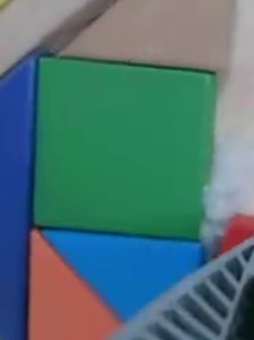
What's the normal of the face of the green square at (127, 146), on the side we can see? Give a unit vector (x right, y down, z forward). x=-0.26, y=0.24, z=-0.94
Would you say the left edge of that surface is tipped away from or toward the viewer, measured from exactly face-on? away from the viewer
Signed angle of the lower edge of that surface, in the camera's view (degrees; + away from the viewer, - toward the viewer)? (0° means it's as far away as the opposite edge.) 12
